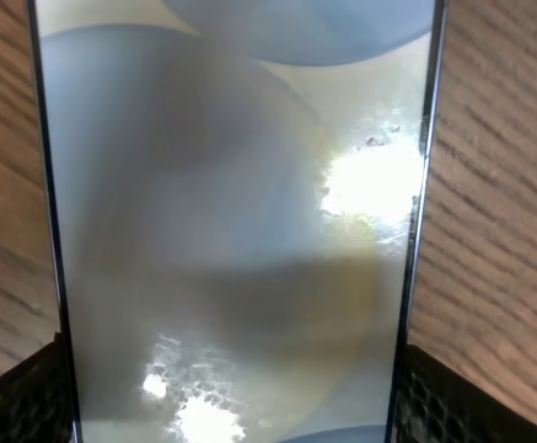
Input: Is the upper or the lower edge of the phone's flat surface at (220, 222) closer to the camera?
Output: Upper
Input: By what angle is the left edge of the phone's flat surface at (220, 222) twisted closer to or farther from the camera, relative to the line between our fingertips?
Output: 1 degree farther
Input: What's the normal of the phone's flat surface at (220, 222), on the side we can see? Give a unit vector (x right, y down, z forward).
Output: (0.06, 0.25, -0.97)
